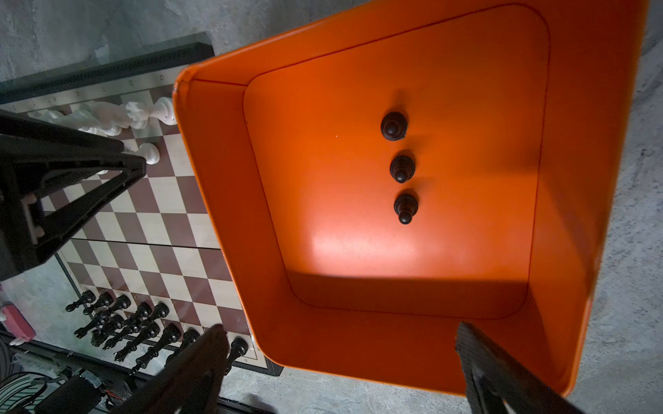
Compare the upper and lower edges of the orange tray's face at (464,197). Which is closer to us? the upper edge
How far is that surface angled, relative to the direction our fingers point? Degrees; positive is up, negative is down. 5
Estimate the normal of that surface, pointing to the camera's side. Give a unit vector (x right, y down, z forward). x=-0.30, y=0.36, z=-0.88
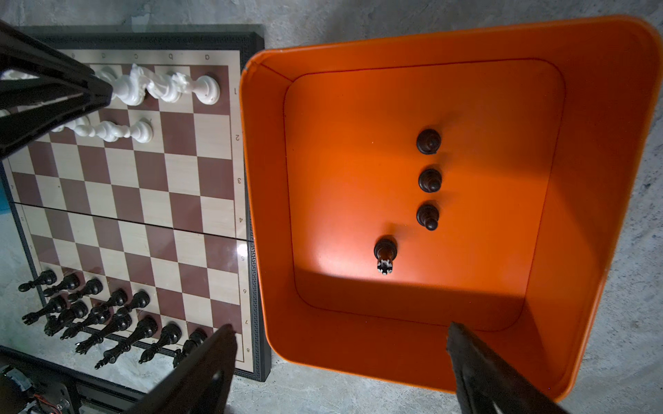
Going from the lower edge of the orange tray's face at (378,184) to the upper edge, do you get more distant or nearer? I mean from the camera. nearer
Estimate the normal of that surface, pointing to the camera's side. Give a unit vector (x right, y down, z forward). x=-0.24, y=0.26, z=-0.93
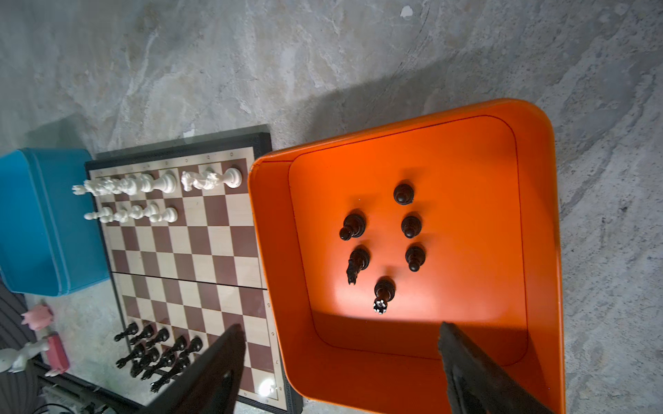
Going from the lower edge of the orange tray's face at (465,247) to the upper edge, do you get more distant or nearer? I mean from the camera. nearer
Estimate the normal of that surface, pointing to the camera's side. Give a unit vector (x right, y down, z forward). x=-0.37, y=0.18, z=-0.91
